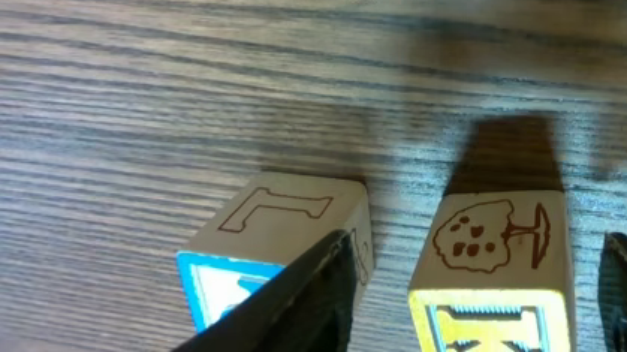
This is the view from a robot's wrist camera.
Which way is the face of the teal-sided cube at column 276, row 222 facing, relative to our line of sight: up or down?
Up.
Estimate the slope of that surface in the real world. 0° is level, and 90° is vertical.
89 degrees.
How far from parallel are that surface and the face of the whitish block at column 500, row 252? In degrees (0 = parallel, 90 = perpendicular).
8 degrees.
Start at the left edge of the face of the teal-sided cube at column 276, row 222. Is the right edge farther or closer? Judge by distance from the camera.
Closer.
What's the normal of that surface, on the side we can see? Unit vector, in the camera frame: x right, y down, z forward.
(-0.13, -0.84, -0.53)
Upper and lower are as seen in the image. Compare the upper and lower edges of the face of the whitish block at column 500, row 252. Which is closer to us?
The lower edge.
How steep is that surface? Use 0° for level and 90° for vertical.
89 degrees.
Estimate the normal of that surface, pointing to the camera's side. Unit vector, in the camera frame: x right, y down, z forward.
(-0.26, -0.83, -0.49)
